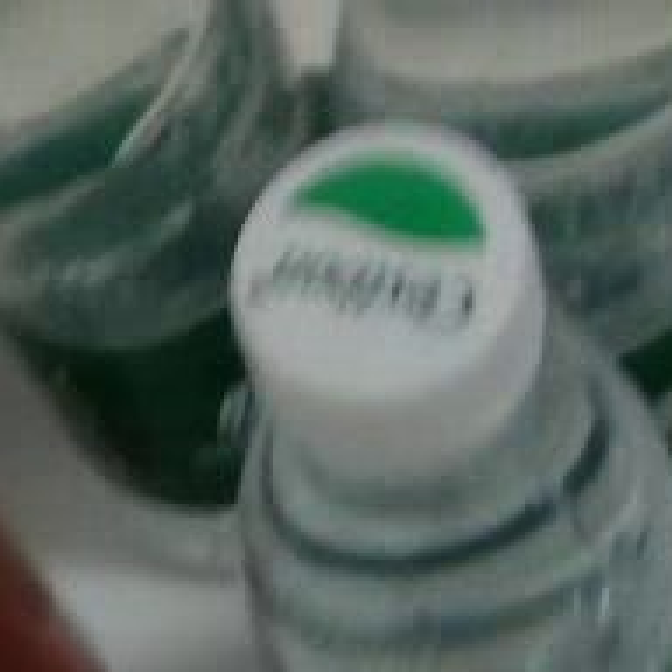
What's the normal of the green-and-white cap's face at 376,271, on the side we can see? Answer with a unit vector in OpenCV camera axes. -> (-0.15, -0.39, -0.91)
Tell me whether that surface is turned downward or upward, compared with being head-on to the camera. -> Up
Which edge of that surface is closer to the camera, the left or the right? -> Right
